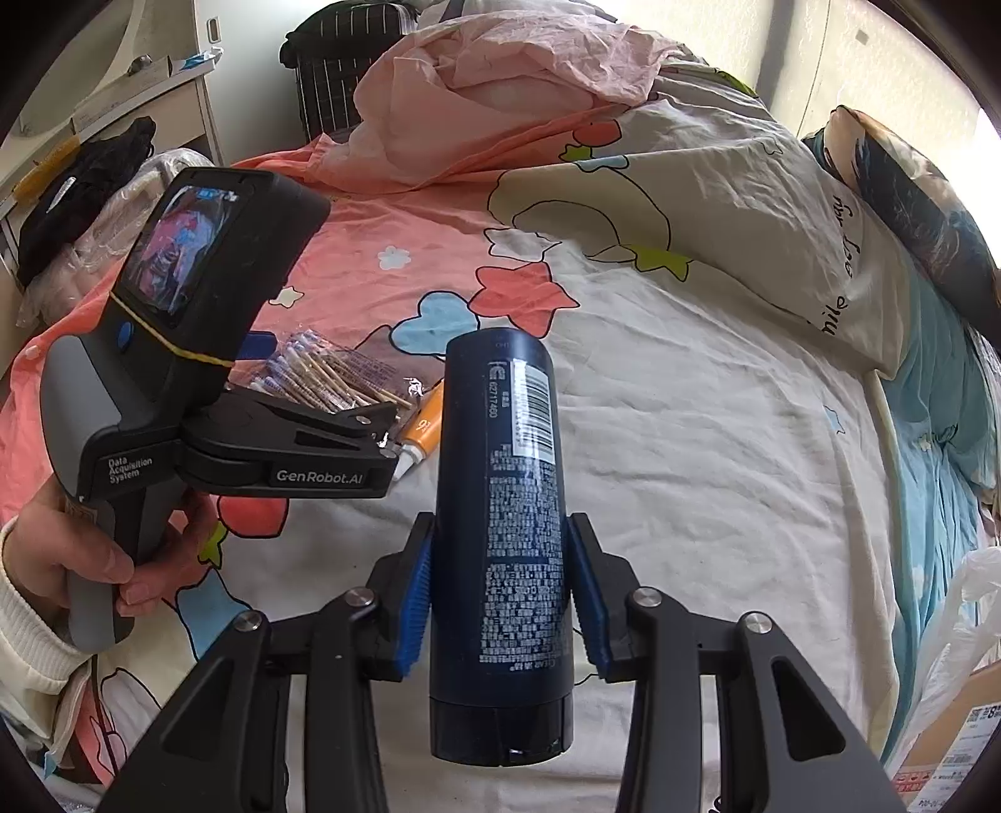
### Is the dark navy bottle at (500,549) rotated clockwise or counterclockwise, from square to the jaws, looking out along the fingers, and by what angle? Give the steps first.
Ends: upper (502,328); lower (499,765)
Axis, lower to upper (right, down, forward): x=0.01, y=-0.85, z=0.52
Fingers: x=0.00, y=-0.20, z=0.98
Result: 0 degrees

